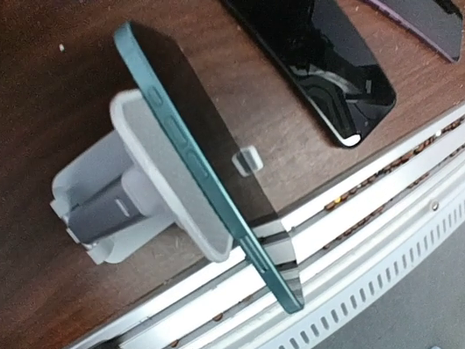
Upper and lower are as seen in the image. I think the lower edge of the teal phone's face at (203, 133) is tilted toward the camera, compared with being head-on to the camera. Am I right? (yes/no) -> Yes.
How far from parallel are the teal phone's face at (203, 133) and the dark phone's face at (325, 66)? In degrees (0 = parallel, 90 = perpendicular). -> 69 degrees.
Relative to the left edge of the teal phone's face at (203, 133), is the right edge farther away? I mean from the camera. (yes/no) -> Yes.
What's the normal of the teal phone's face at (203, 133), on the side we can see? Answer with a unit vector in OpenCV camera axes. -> [0.86, -0.46, -0.21]
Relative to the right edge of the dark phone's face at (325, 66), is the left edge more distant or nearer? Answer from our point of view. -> Nearer.
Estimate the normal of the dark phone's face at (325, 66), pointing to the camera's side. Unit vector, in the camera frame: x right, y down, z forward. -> [0.24, 0.10, -0.97]
